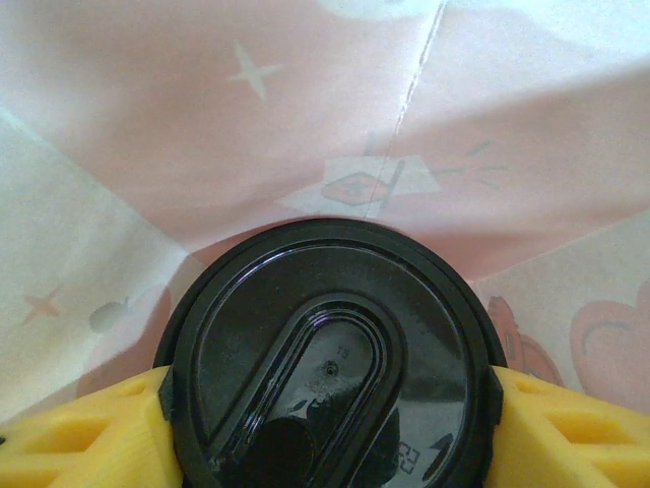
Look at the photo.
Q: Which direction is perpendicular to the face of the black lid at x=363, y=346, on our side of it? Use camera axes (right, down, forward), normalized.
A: x=0.00, y=-0.32, z=-0.95
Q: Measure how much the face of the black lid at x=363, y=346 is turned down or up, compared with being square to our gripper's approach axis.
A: 45 degrees up
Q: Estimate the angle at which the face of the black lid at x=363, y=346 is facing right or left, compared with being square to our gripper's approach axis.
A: 1 degree right
